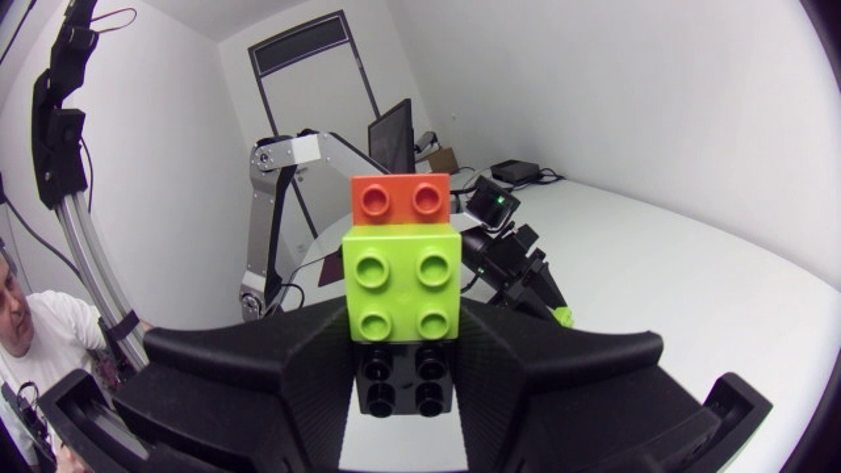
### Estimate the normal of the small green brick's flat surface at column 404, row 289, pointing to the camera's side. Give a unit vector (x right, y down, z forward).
[0.04, 0.04, -1.00]

